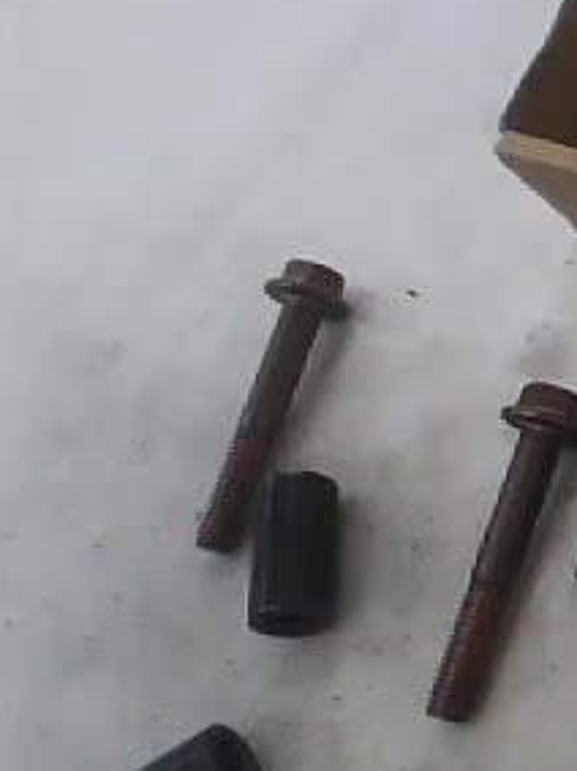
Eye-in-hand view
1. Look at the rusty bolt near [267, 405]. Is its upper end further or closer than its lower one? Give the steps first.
Ends: upper [320, 264]; lower [212, 550]
Axis, lower to upper (right, down, forward): [0.32, -0.93, 0.20]
Result: Further.
